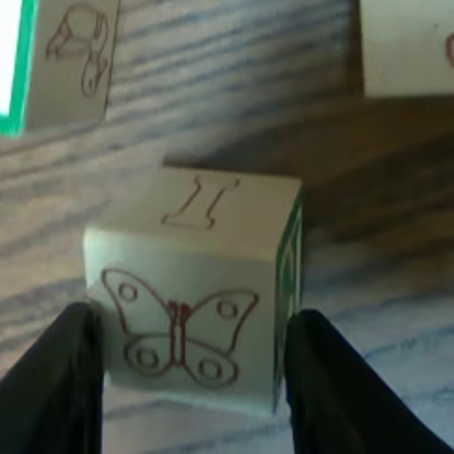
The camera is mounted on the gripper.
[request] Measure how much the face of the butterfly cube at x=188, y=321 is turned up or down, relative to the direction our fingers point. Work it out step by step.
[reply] Normal (right, down, forward): [-0.19, 0.31, -0.93]
Fingers: [-0.01, -0.57, 0.82]
Result: Up by 16 deg
